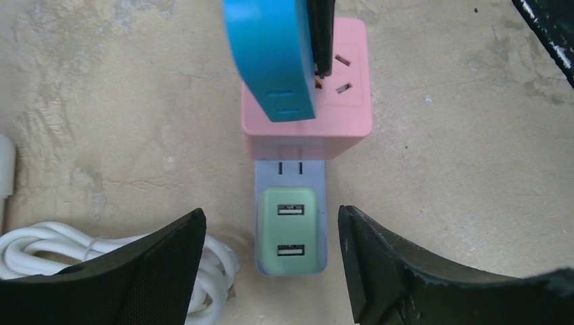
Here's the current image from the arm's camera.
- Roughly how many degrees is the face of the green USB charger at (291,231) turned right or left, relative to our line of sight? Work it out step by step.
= Normal (right, down, forward): [-0.05, -0.15, -0.99]
Result: Left by 2°.
